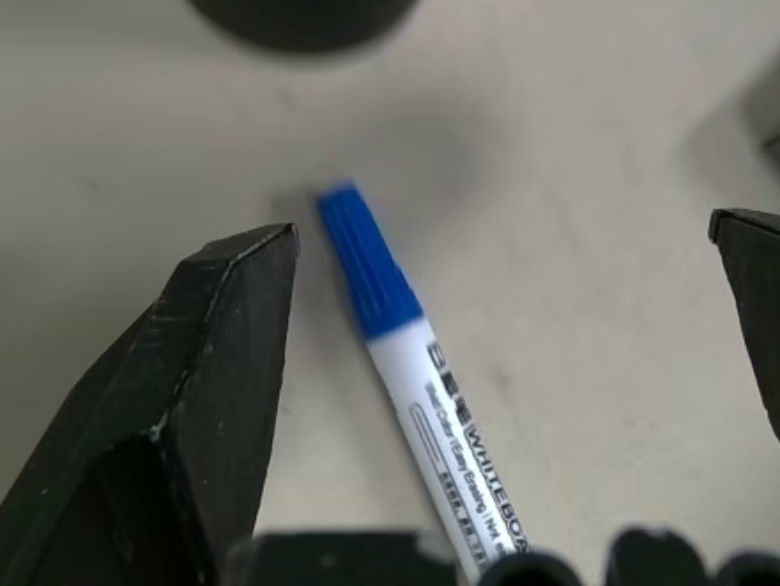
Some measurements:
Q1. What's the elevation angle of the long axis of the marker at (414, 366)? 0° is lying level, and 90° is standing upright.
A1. 3°

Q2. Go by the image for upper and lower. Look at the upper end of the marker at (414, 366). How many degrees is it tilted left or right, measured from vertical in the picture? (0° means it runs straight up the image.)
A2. 23° left

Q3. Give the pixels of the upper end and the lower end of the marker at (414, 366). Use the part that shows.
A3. (338, 187) and (499, 568)

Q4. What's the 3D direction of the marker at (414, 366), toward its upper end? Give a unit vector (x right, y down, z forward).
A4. (-0.40, -0.91, 0.09)

